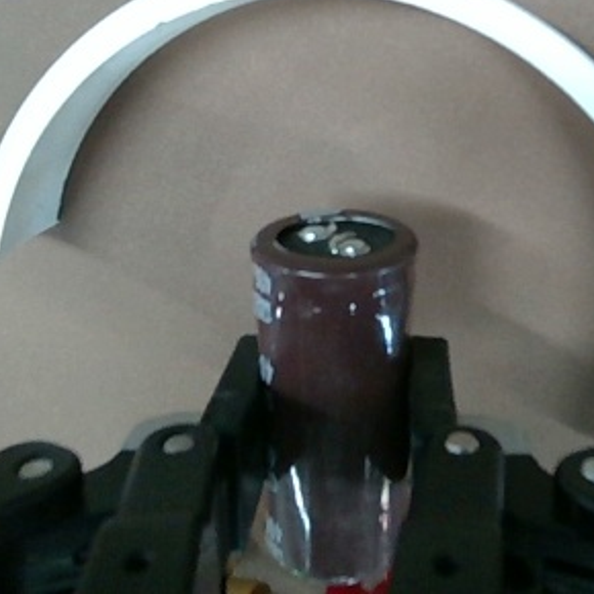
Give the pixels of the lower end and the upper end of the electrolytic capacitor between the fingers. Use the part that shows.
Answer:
(330, 587) and (339, 211)
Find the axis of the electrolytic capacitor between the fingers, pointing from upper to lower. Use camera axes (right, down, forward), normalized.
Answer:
x=0.00, y=0.94, z=0.34
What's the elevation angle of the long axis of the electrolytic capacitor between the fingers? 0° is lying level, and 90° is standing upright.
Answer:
3°
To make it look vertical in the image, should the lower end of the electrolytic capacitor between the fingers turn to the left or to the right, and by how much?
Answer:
turn it 1° to the right
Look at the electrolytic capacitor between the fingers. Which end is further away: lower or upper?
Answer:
the lower end
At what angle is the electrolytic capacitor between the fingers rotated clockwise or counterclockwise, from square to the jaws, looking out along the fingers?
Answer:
3° clockwise
